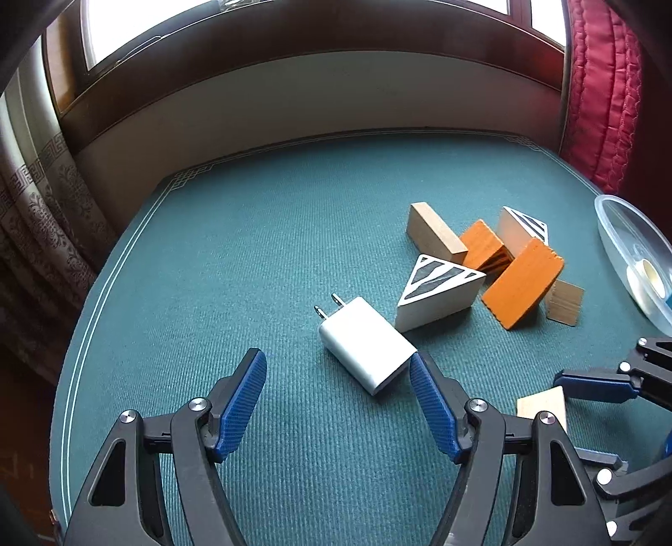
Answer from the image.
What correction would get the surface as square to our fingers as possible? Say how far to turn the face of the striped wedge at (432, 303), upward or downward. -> turn it up by 28 deg
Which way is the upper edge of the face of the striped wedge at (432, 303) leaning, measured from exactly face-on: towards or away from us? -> towards
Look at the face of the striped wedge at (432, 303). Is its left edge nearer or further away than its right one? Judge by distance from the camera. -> nearer
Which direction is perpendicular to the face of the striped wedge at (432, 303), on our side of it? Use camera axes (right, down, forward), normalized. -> (0.28, 0.63, -0.72)
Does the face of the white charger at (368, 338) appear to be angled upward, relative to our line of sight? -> yep
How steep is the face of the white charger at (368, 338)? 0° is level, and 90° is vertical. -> 3 deg
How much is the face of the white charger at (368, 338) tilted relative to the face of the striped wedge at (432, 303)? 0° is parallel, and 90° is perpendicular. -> 83 deg
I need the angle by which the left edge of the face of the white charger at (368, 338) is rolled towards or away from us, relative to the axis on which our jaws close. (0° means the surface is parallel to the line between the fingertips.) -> away by 7 deg
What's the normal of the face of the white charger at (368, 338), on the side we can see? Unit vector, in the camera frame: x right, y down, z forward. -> (-0.11, -0.64, -0.76)
